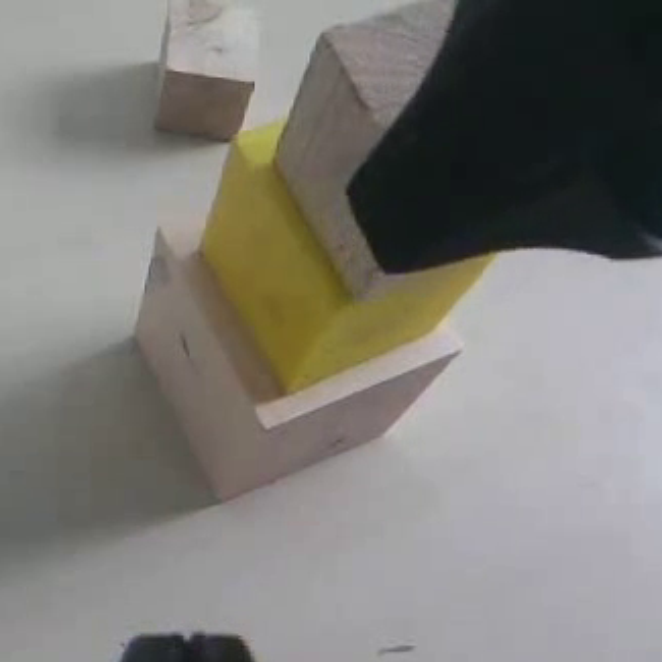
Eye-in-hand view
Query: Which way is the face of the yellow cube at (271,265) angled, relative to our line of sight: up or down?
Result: Down
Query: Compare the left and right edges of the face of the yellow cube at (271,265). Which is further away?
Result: Left
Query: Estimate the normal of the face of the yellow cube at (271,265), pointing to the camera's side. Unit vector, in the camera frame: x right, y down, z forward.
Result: [-0.80, 0.38, -0.47]
